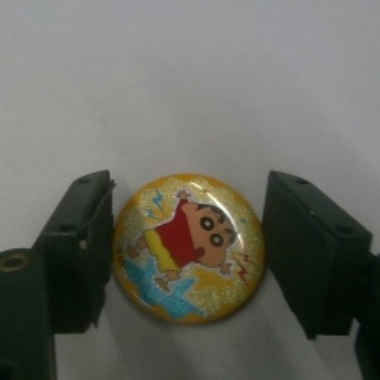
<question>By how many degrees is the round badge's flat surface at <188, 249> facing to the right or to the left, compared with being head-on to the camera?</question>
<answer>3° right</answer>
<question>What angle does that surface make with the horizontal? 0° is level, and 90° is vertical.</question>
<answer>3°</answer>
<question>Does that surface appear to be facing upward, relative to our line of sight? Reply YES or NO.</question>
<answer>YES</answer>
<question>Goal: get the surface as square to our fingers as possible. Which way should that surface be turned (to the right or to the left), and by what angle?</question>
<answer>turn it 4° right</answer>
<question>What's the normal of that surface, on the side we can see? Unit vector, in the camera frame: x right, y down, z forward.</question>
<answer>(0.06, -0.39, -0.92)</answer>
